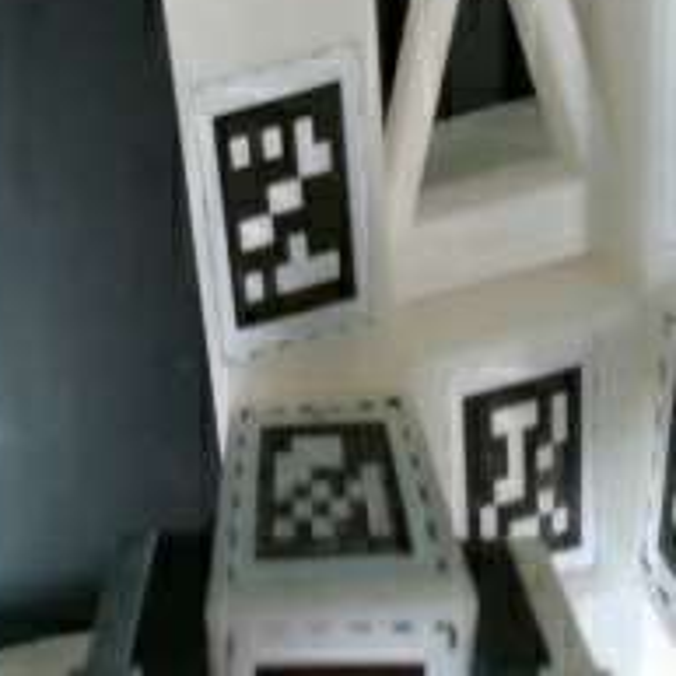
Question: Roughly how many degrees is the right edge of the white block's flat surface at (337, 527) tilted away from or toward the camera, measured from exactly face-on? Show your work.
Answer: Normal (right, down, forward): (0.00, -0.90, -0.43)
Result: 1 degree away

